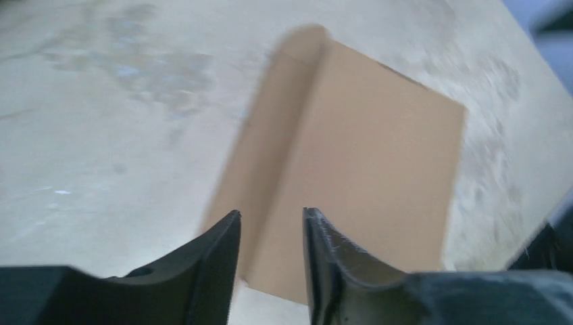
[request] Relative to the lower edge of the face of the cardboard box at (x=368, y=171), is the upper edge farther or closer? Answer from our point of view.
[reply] Farther
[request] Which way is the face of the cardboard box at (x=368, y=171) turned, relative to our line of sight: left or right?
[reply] Right
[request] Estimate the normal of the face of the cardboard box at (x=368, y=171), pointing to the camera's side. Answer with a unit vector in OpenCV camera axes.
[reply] [0.21, -0.21, -0.95]
